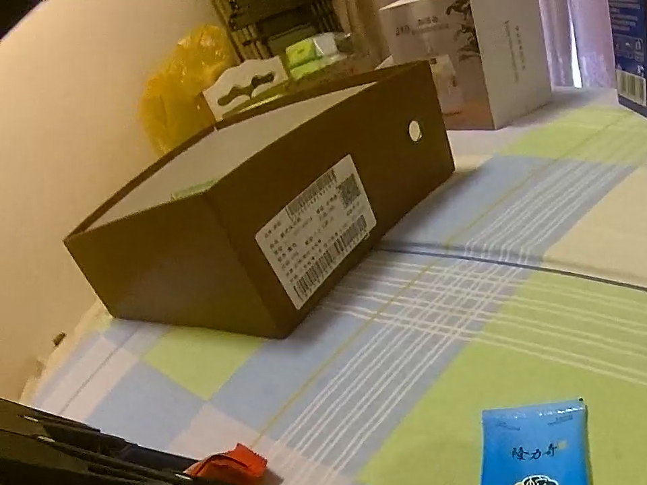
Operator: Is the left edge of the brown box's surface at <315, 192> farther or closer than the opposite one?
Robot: closer
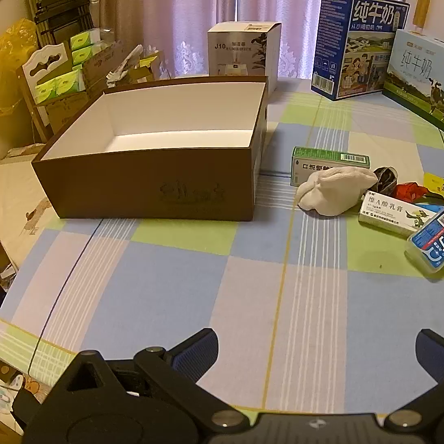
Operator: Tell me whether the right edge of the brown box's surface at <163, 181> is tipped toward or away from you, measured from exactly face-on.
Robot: toward me
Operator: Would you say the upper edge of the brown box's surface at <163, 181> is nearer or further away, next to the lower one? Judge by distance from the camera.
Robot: nearer
